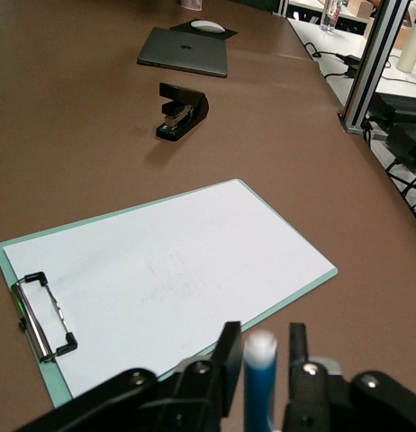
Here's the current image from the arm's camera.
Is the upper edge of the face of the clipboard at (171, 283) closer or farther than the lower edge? farther
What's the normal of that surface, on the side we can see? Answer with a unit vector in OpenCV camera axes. (0.09, -0.76, -0.64)
